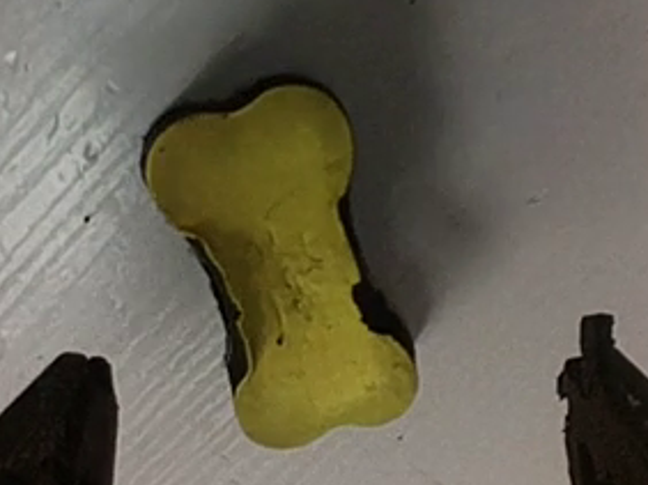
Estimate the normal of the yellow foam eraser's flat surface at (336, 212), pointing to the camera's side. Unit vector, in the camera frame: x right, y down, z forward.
x=0.15, y=0.38, z=-0.91
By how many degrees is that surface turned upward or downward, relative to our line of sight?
Down by 21°.
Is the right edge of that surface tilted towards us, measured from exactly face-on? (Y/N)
N
